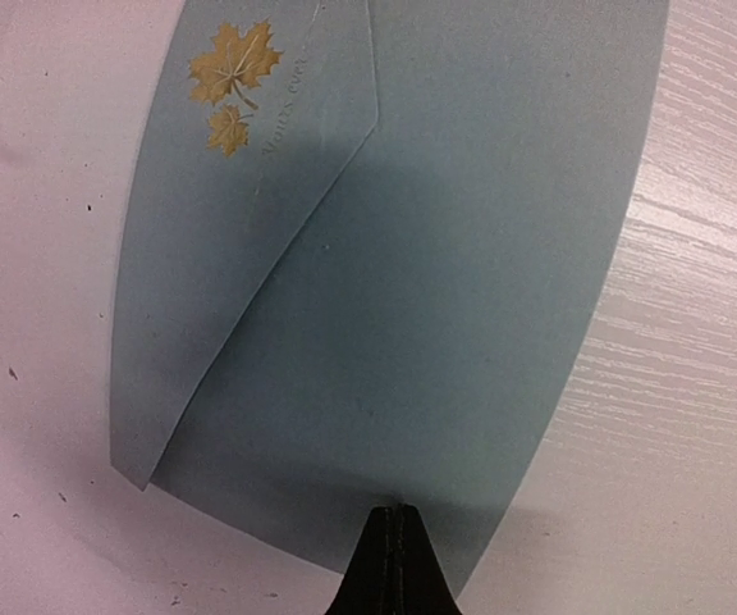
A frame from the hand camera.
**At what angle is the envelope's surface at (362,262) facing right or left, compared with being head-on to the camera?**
17 degrees left

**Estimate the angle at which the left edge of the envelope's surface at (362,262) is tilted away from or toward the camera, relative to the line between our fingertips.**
12 degrees away from the camera

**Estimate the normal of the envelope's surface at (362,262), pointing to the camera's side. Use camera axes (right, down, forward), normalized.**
x=-0.27, y=0.18, z=-0.94

